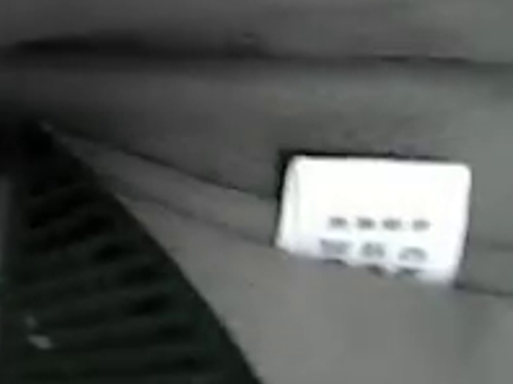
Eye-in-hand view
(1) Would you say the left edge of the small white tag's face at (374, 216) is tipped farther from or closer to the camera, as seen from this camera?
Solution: closer
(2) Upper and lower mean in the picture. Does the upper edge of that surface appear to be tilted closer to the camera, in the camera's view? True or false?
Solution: true
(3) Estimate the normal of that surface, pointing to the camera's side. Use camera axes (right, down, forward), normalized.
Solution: [0.30, 0.57, -0.77]
